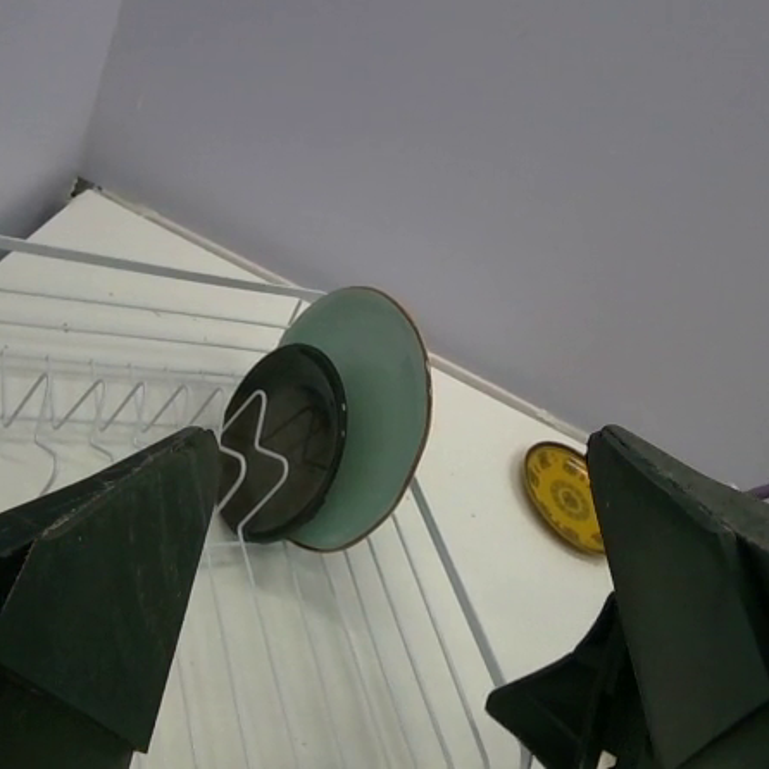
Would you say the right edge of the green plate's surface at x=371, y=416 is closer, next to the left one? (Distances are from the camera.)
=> Yes.
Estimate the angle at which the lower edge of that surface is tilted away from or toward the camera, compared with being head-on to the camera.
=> Toward the camera by 12°.
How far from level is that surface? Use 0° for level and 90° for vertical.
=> 78°.
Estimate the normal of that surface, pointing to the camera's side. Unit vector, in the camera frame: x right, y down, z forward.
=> [-0.69, -0.18, -0.70]
